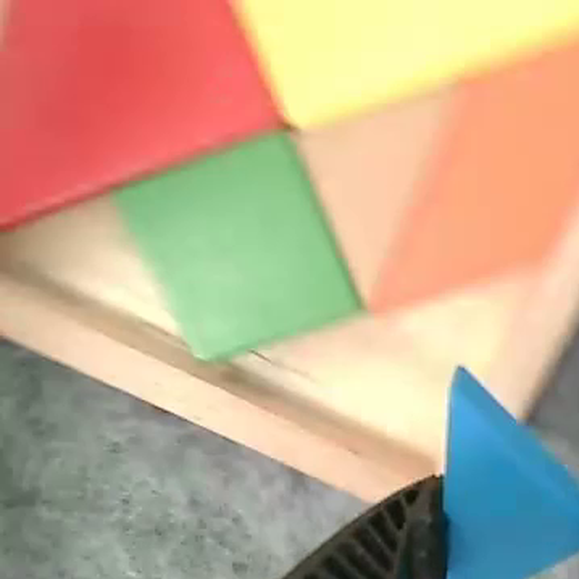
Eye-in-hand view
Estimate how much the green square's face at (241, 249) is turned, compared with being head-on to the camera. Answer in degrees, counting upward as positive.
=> -11
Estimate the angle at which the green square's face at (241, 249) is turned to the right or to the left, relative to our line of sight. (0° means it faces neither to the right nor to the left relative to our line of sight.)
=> To the left by 20°
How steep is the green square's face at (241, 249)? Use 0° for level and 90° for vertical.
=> 2°
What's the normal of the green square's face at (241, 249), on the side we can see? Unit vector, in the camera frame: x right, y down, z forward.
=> (-0.28, 0.23, -0.93)
